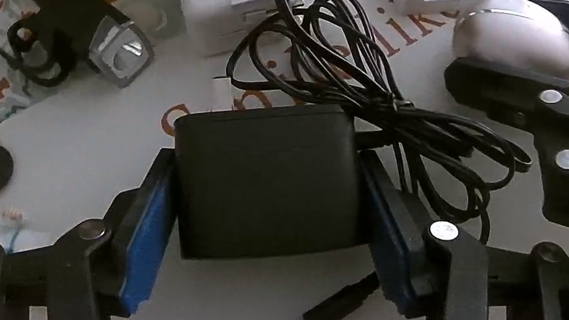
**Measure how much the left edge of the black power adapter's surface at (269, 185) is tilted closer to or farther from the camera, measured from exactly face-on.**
3 degrees farther

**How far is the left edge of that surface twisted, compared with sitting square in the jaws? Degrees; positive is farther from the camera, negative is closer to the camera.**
4

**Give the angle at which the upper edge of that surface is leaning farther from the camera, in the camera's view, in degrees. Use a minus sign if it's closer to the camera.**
7

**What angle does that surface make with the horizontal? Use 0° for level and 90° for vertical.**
9 degrees

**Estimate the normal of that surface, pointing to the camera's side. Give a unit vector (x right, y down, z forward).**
[-0.01, -0.19, -0.98]

